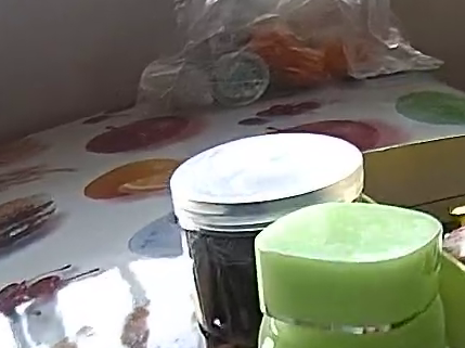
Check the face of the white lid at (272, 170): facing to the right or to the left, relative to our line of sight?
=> To the left
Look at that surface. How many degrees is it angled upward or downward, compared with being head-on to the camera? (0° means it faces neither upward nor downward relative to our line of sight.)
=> Upward by 67°
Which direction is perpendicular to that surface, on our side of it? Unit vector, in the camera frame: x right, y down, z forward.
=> (-0.13, -0.91, -0.39)
